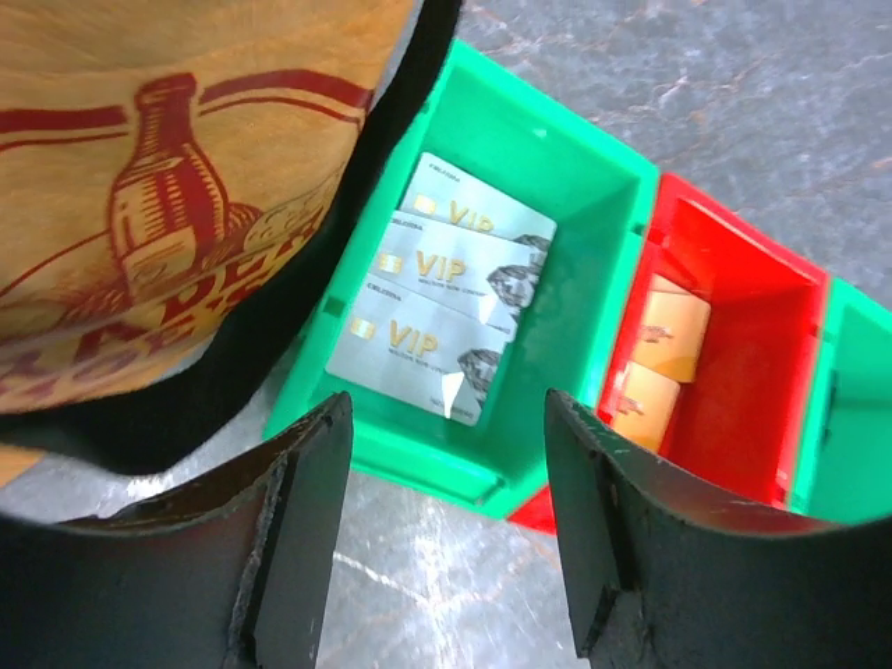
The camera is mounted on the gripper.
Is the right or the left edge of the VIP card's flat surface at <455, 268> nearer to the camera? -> the left edge
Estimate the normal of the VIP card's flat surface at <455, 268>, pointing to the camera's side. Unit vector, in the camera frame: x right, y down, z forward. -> [0.28, 0.04, -0.96]
